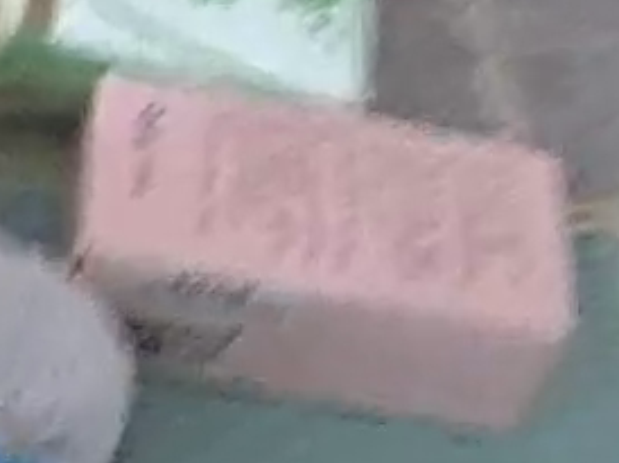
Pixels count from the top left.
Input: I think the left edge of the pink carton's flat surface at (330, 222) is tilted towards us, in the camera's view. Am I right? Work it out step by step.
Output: Normal (right, down, forward): x=0.24, y=-0.62, z=-0.75
Result: Yes
